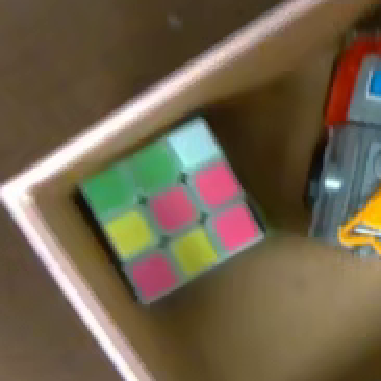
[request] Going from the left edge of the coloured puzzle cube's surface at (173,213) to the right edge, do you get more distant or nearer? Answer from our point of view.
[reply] nearer
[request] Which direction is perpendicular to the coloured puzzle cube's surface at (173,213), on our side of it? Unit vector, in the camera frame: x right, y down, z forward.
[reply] x=-0.18, y=-0.01, z=-0.98
